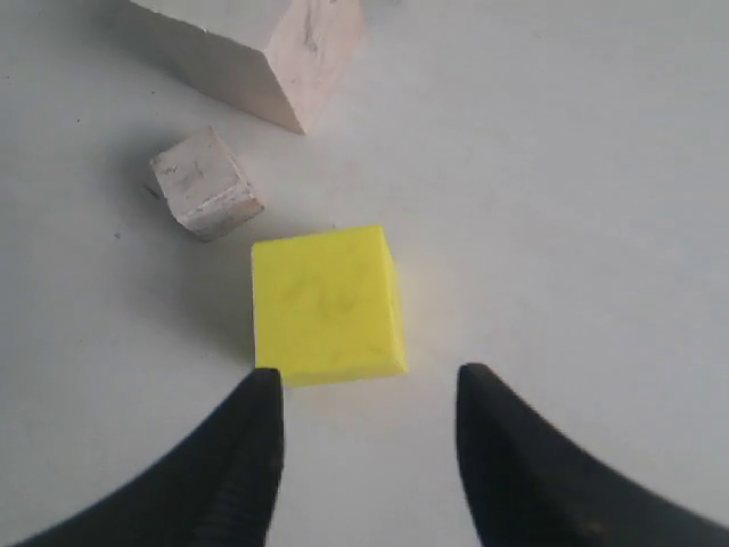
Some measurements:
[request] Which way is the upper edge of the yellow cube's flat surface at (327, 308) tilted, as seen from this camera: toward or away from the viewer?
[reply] Away
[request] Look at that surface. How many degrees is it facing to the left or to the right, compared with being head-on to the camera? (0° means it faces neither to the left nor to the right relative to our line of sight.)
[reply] Left by 11 degrees
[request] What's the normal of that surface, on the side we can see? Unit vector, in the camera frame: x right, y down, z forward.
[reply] x=-0.13, y=-0.25, z=-0.96
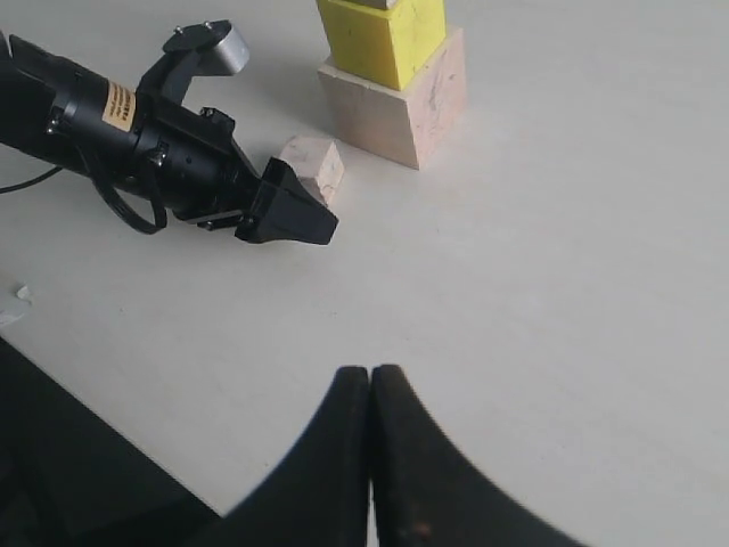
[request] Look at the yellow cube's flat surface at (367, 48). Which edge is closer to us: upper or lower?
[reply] Upper
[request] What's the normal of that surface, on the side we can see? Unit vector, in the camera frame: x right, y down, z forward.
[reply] x=-0.55, y=0.79, z=-0.28
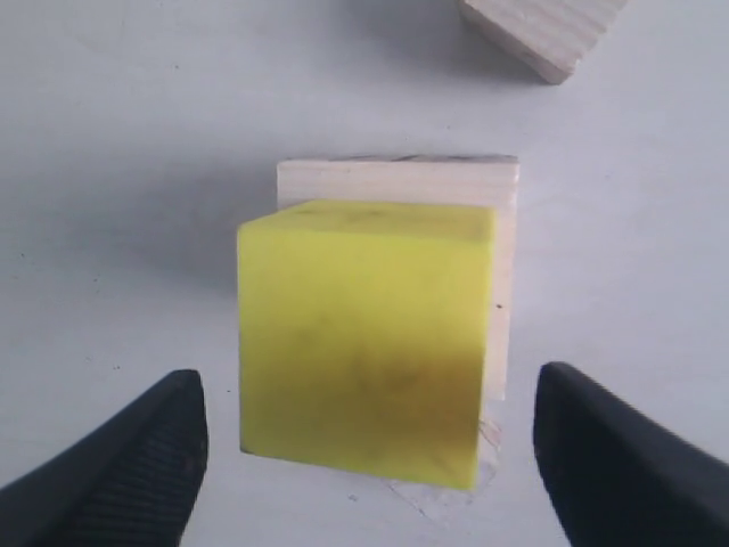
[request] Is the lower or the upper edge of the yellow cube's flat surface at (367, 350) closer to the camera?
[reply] Upper
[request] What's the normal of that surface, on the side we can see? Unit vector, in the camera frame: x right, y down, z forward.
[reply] x=-0.22, y=0.19, z=-0.96
